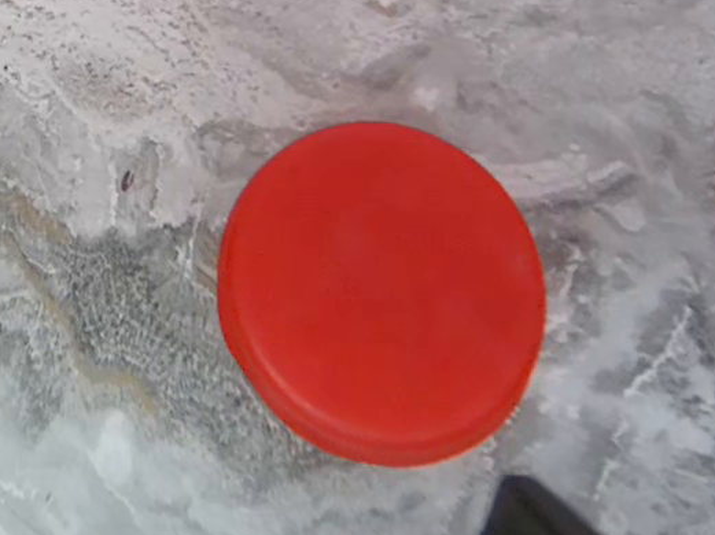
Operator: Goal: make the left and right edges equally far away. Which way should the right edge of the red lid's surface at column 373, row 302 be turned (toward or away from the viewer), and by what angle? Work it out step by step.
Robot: Normal (right, down, forward): (0.06, -0.11, -0.99)
Result: Turn it toward the viewer by 4 deg
